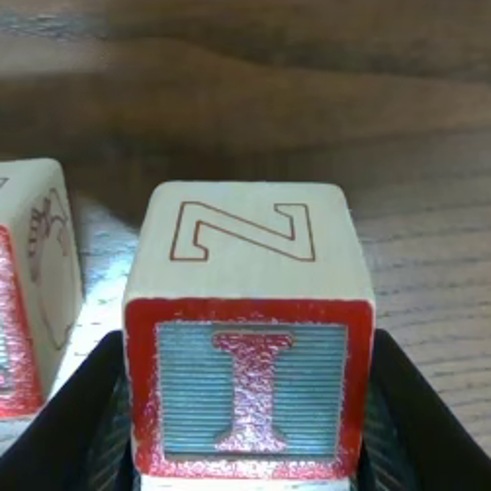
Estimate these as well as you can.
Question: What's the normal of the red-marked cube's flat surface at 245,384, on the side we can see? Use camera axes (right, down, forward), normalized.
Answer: (-0.02, 0.40, -0.92)

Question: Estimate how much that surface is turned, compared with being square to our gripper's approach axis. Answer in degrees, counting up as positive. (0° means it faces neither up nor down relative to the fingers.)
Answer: 12

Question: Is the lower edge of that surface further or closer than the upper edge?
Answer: further

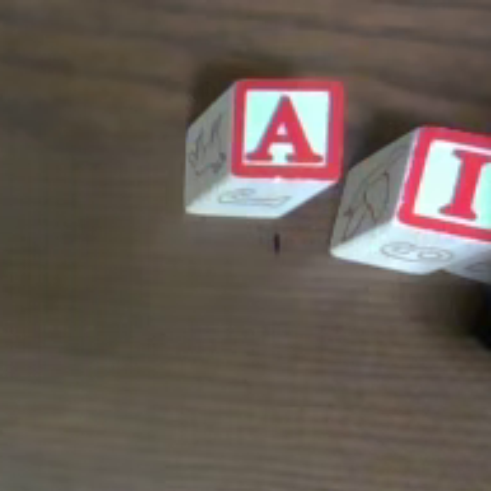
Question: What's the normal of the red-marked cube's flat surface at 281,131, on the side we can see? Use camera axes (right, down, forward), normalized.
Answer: (0.42, -0.26, -0.87)

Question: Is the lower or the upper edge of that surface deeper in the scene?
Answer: the upper edge

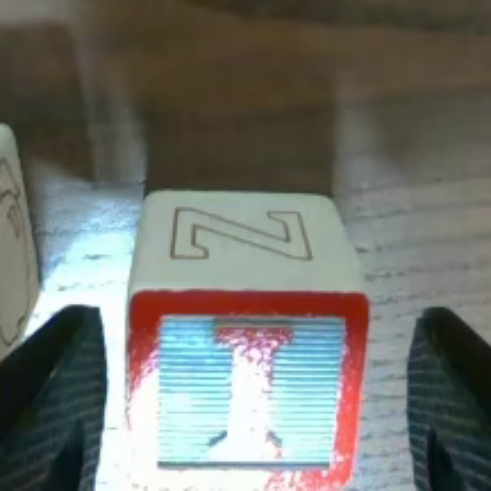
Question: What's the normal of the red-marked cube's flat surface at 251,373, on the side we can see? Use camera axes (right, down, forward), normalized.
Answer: (0.07, 0.44, -0.90)

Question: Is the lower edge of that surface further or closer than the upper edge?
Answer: further

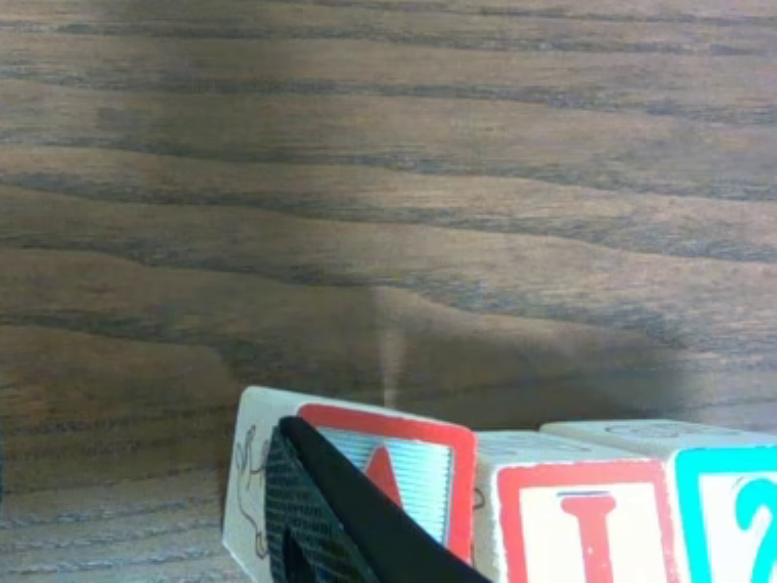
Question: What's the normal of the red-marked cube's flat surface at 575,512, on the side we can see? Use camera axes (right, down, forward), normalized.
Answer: (0.47, -0.09, -0.88)

